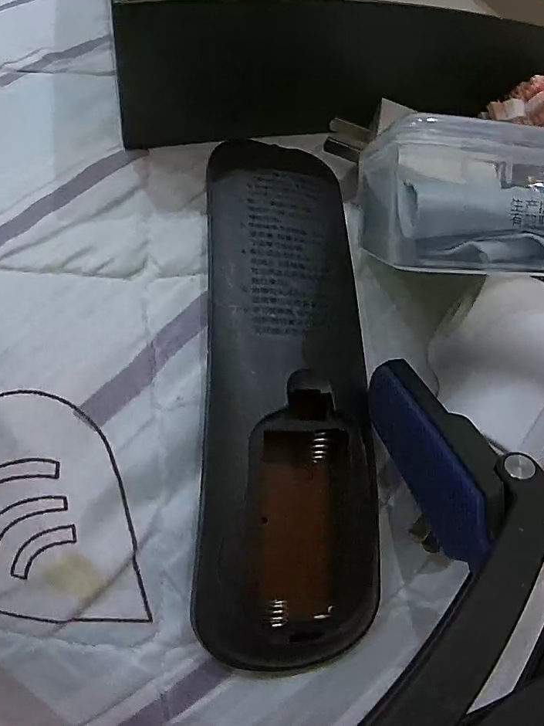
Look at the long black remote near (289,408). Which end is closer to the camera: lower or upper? the lower end
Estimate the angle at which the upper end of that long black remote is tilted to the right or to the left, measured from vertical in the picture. to the left by 3°
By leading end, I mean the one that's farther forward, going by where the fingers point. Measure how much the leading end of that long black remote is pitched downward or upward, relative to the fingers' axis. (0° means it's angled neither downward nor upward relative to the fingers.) upward by 40°
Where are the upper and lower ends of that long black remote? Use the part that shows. (262,137) and (289,673)
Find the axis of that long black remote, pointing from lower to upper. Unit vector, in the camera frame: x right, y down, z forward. (-0.07, -0.94, 0.32)
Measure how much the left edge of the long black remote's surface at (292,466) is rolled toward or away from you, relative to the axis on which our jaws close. toward me by 2°
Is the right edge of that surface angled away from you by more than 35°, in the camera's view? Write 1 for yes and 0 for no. 0
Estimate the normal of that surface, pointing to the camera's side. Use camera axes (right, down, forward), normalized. (0.24, -0.32, -0.92)
